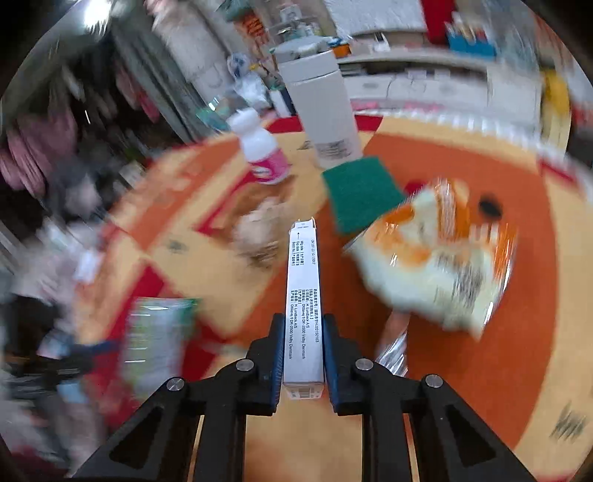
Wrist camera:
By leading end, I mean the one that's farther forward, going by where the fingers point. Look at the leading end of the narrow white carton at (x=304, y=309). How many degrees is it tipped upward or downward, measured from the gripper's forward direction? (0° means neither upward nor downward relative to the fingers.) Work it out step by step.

Ends: upper (x=303, y=218); lower (x=303, y=399)
Axis, lower to upper (right, down, forward): x=0.02, y=-0.67, z=0.74
Fingers: x=0.01, y=-0.16, z=0.99
Result: 33° up

